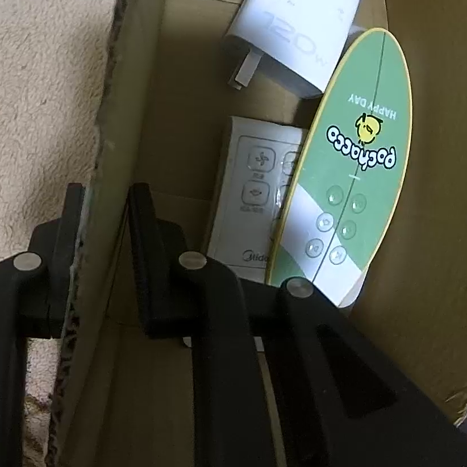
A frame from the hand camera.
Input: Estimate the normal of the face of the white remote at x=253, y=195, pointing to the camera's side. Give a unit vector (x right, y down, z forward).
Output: x=0.15, y=0.20, z=-0.97
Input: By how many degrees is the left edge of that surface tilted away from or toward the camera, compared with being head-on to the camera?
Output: toward the camera by 12 deg
